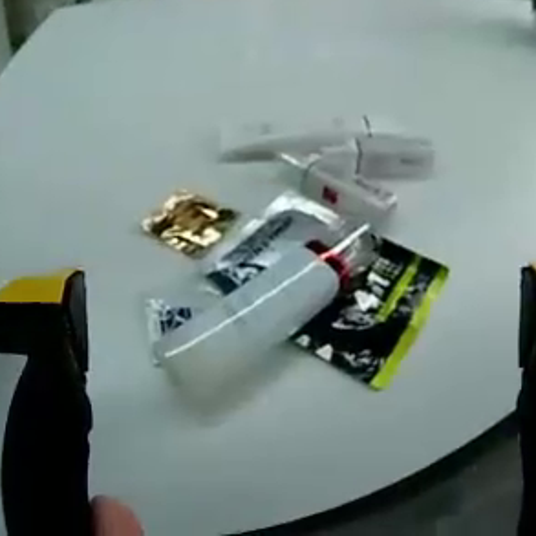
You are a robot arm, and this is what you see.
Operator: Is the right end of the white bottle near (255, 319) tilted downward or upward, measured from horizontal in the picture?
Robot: Upward.
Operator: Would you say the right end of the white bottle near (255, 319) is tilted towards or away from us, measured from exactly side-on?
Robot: Away from us.
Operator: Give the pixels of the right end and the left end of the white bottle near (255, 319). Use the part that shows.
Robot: (336, 252) and (170, 379)
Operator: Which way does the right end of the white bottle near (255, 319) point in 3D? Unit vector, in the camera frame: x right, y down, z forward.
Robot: [0.75, -0.59, 0.29]
